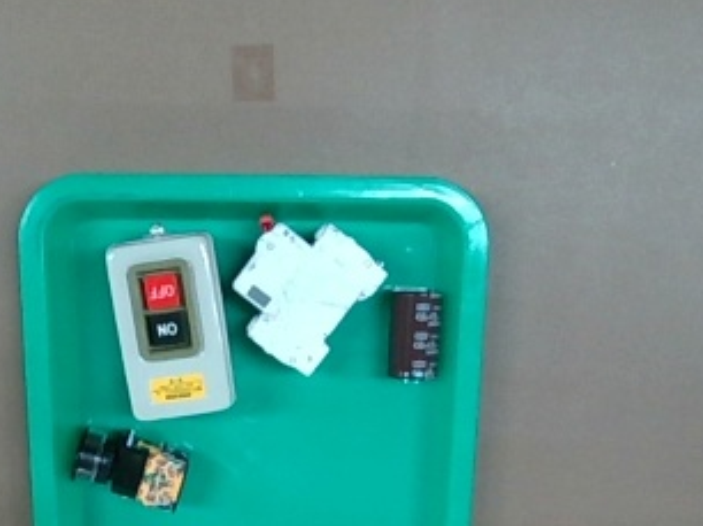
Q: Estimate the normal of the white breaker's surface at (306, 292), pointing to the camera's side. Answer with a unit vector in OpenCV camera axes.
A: (0.14, 0.03, -0.99)
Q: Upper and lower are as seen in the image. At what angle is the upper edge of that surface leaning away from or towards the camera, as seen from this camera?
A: towards the camera by 4°
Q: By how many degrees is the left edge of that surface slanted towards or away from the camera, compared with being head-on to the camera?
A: towards the camera by 6°
